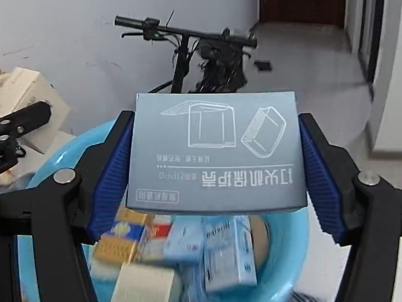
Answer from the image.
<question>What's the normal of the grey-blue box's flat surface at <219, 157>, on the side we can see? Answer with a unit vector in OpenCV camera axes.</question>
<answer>x=-0.03, y=-0.22, z=-0.97</answer>
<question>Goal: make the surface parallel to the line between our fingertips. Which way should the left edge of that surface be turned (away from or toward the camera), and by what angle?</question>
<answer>0 degrees</answer>
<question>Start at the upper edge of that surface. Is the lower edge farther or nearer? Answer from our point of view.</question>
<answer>nearer</answer>
